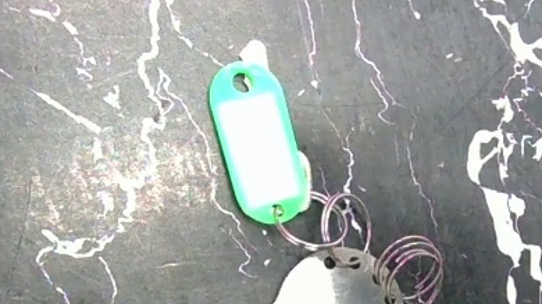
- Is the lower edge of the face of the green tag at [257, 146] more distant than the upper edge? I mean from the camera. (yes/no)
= No.
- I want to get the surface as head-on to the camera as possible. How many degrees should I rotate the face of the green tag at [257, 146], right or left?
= Turn it left by 12°.
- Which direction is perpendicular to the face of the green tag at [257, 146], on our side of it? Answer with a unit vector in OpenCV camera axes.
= x=0.22, y=-0.18, z=-0.96
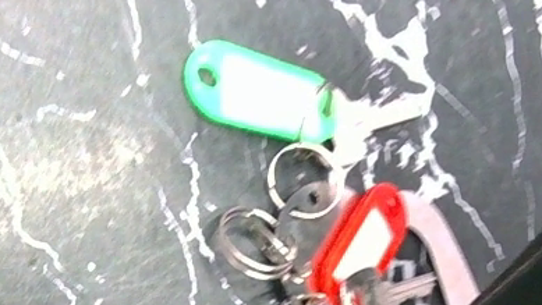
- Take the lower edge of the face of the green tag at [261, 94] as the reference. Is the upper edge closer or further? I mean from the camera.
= Further.
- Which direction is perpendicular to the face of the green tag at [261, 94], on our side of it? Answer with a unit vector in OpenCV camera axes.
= x=0.51, y=-0.24, z=-0.83
